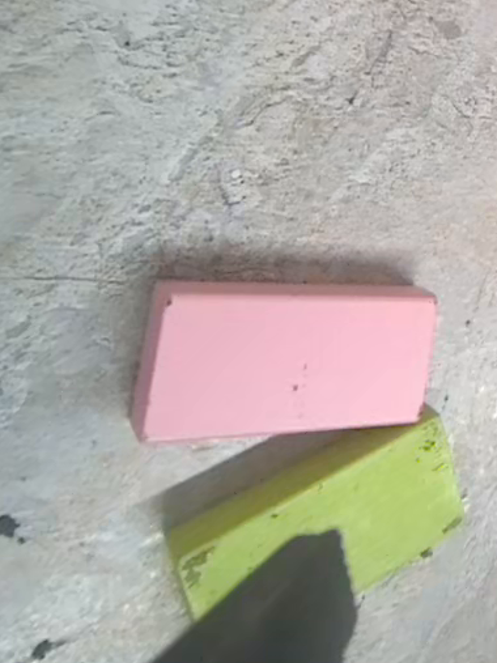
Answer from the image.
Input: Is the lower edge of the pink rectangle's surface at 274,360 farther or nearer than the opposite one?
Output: farther
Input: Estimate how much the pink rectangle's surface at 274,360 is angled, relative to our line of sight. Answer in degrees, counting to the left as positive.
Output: -15
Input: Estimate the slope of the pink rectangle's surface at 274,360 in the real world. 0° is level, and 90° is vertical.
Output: 1 deg
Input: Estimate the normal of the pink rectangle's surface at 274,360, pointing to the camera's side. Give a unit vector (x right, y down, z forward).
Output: (0.22, 0.24, -0.94)
